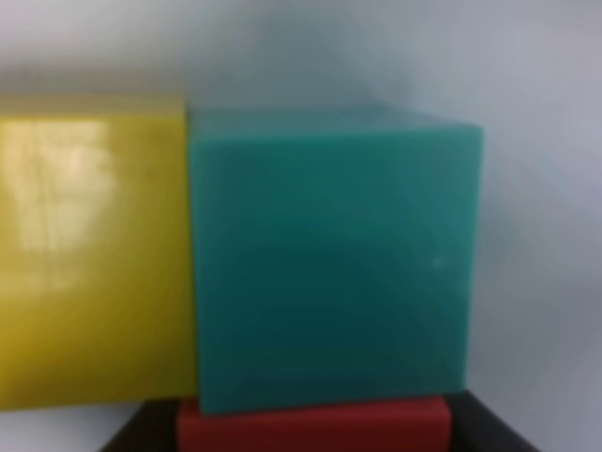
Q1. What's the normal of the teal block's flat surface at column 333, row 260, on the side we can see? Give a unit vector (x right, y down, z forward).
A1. x=0.18, y=0.24, z=-0.95

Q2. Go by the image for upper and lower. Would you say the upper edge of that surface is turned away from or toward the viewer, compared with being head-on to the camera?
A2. Toward

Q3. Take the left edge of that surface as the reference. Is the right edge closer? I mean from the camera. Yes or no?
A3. No

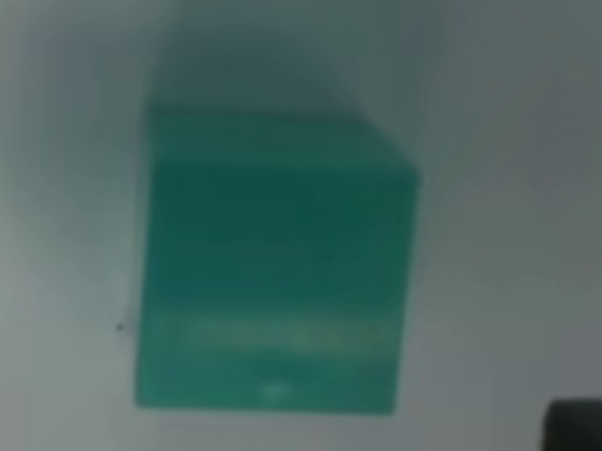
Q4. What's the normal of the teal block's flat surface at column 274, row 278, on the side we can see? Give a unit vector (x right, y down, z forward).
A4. x=0.18, y=0.24, z=-0.95

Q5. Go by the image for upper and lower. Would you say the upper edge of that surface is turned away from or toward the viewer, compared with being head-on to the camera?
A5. Toward

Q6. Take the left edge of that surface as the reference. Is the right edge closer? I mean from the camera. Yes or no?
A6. No

